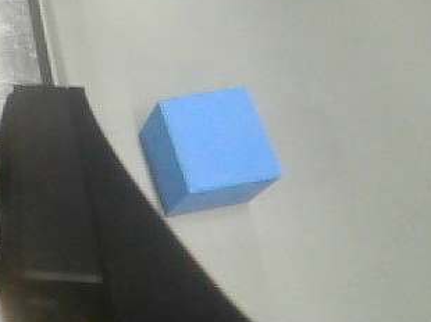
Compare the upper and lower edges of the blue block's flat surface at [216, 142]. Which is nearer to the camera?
lower
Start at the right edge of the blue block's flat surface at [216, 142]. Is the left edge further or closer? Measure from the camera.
closer
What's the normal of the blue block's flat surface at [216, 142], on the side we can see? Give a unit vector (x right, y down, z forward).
x=0.28, y=-0.29, z=-0.91
